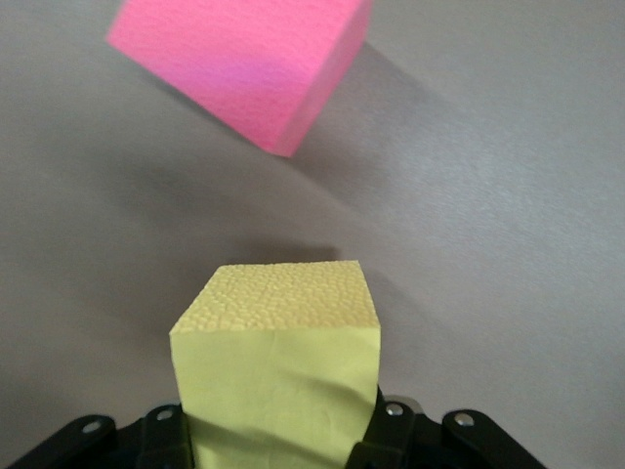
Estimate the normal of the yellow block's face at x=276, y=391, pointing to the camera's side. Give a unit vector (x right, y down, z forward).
x=-0.01, y=0.26, z=-0.97
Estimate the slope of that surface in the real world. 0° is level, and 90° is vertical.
6 degrees
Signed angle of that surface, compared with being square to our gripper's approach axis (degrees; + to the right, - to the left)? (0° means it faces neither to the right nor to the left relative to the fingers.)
-1
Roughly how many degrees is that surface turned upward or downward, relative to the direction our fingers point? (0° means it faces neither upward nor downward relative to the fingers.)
9 degrees downward
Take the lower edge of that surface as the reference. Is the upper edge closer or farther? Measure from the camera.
closer
